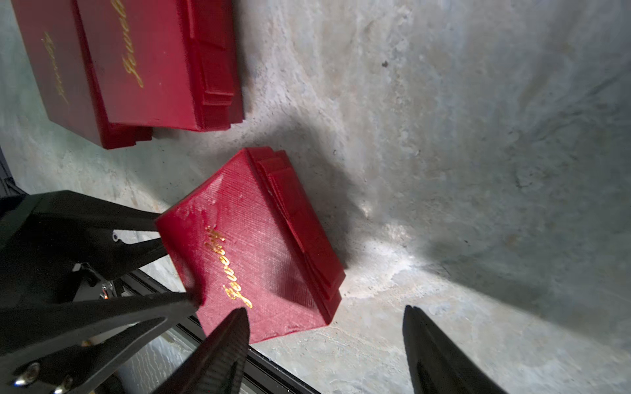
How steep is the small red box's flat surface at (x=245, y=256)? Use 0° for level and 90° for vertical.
7 degrees
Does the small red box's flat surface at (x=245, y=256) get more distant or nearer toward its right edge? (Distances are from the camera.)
Nearer
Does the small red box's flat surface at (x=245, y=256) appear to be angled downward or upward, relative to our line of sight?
Downward
